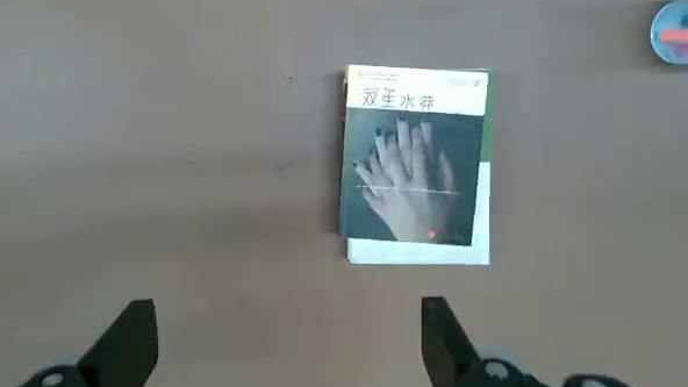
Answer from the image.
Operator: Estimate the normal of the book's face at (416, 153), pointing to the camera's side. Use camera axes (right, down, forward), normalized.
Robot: x=0.01, y=0.22, z=-0.97
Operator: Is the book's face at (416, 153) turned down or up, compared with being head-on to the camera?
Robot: Down
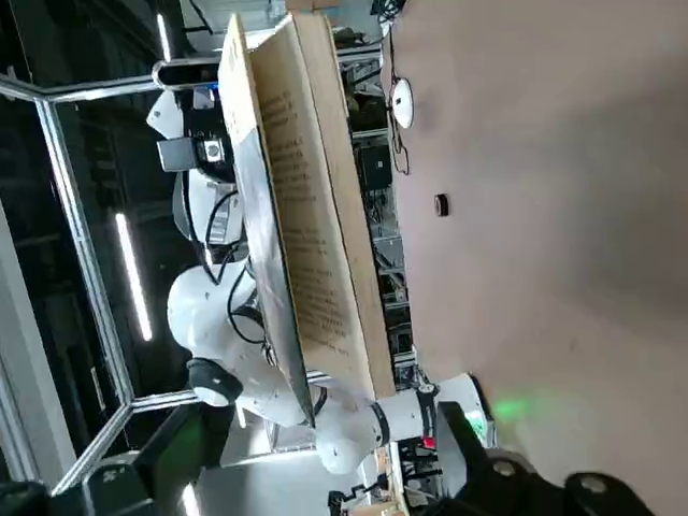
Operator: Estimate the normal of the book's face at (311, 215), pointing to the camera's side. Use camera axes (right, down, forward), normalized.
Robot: x=-0.85, y=0.27, z=-0.46
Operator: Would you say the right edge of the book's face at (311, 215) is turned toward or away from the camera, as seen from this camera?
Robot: Toward
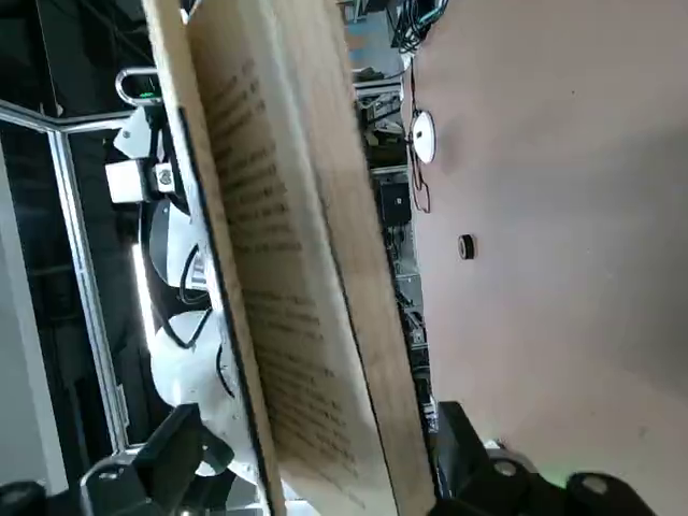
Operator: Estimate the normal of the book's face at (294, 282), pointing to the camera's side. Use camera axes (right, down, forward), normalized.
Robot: x=-0.75, y=0.25, z=-0.62
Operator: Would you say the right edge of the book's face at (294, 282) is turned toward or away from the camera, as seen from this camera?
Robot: Toward
